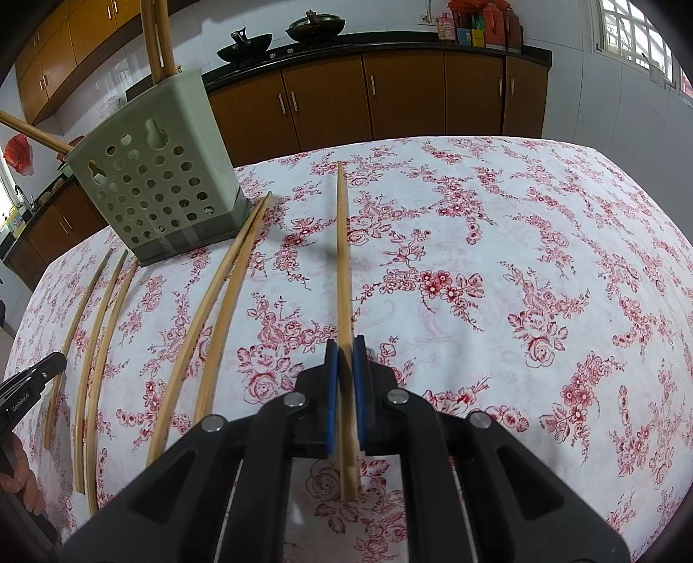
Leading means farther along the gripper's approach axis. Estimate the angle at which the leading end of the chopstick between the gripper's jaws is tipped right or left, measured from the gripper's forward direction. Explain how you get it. Ends: upper column 340, row 161; lower column 349, row 501
Axis, lower to upper (right, down, forward): x=-0.03, y=-0.76, z=0.65
Fingers: x=-0.01, y=-0.25, z=0.97
Result: 2 degrees left.
